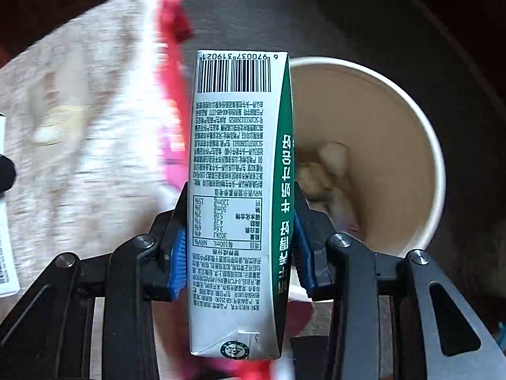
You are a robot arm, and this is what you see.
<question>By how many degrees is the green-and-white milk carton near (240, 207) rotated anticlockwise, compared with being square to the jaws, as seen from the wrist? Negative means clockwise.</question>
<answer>1</answer>
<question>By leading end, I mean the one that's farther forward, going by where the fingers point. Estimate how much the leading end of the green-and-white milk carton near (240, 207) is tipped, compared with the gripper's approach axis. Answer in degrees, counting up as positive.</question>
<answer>63</answer>
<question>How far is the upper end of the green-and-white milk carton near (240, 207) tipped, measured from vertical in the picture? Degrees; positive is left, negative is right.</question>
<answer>1</answer>
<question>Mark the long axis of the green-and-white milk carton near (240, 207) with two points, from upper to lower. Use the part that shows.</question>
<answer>(238, 49) and (241, 362)</answer>
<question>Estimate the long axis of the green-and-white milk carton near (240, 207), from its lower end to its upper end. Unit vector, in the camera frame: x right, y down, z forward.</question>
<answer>[-0.01, -1.00, -0.04]</answer>
